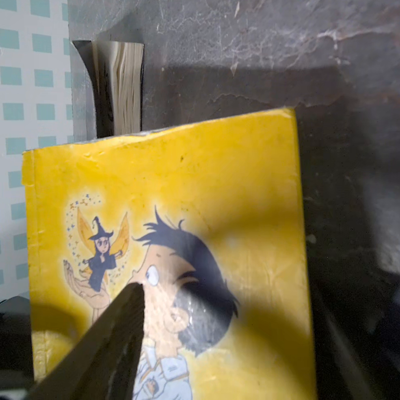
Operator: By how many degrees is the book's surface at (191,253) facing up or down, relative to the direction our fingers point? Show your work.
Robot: Normal (right, down, forward): x=-0.56, y=0.17, z=-0.81
Fingers: x=0.07, y=-0.60, z=0.79
Result: 26 deg up
